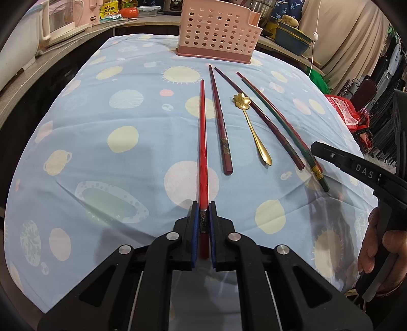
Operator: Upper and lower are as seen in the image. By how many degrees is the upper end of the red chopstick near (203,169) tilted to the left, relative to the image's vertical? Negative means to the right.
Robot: 1
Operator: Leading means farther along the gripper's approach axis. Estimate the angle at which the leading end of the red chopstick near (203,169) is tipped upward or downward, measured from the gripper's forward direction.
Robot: Upward by 42°.
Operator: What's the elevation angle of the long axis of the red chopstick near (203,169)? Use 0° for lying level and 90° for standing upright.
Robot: 2°.
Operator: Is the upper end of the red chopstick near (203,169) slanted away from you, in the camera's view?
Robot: Yes.
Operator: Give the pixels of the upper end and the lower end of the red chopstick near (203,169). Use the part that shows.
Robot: (202,79) and (204,259)
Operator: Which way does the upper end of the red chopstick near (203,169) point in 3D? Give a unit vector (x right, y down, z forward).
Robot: x=-0.01, y=-0.85, z=0.53
